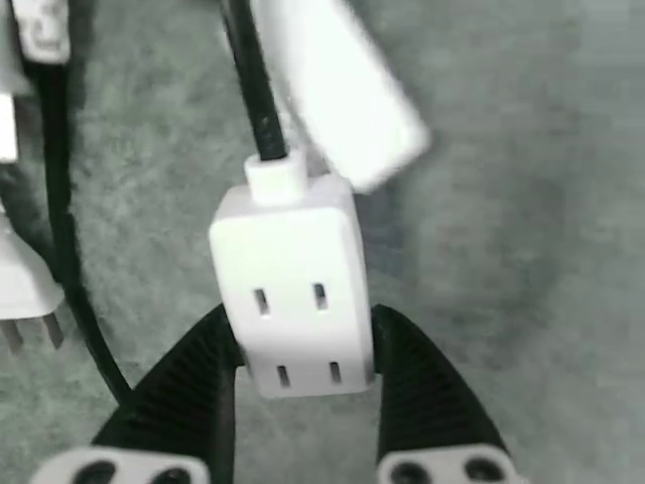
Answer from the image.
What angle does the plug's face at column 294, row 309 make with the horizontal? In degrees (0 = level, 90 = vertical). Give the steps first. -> Normal (right, down, forward): x=0.01, y=0.42, z=-0.91
Up: x=0.09, y=0.42, z=-0.91
Result: 4 degrees
